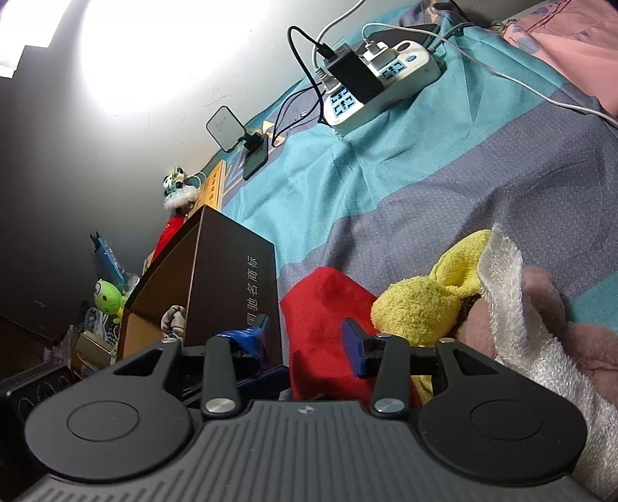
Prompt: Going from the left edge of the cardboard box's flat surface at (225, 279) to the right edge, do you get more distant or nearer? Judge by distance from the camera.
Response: More distant

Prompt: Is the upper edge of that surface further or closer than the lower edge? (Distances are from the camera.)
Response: Further

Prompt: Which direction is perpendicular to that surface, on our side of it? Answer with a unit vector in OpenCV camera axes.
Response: x=0.72, y=-0.51, z=-0.47

